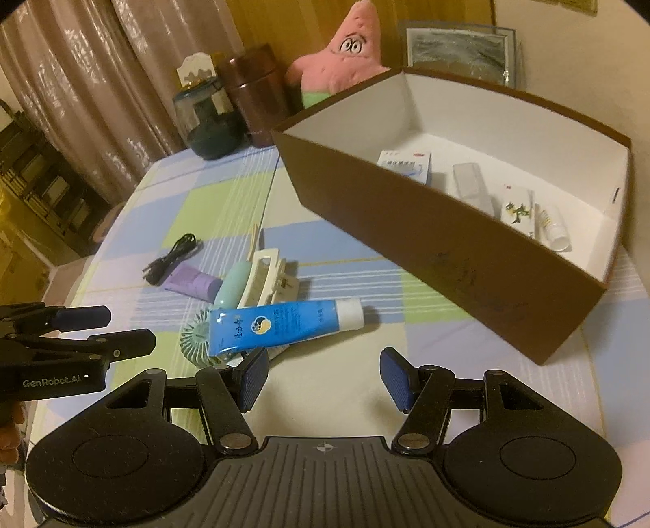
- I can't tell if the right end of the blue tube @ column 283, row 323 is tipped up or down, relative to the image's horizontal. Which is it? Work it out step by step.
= Ends: right column 362, row 308; left column 205, row 336
Result: up
